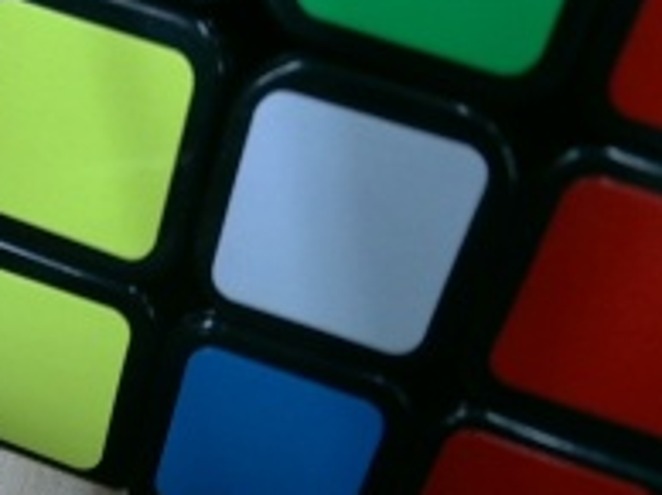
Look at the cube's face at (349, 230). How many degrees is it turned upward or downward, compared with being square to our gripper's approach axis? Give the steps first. Normal (right, down, forward): [-0.10, 0.35, -0.93]
Fingers: [-0.09, -0.33, 0.94]
Result: 2° down
